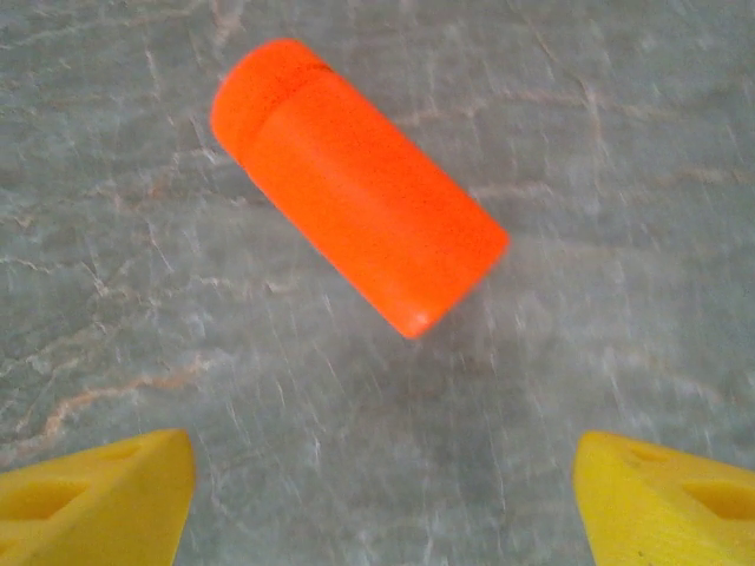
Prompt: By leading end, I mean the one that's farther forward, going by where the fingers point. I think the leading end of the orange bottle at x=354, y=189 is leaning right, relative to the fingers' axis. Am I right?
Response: no

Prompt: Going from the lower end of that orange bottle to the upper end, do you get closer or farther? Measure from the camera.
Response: farther

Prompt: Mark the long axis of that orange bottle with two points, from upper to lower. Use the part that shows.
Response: x=234, y=68 and x=462, y=297

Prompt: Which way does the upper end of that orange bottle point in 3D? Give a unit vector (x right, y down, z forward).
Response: x=-0.69, y=-0.71, z=0.11

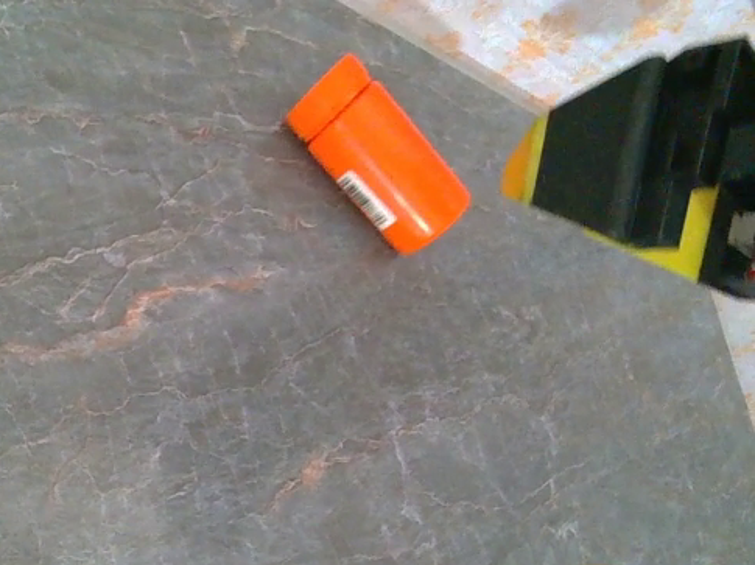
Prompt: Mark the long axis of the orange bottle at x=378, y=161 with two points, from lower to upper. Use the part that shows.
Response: x=438, y=235 and x=315, y=85

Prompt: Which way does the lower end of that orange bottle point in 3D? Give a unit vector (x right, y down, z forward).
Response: x=0.63, y=0.74, z=0.24

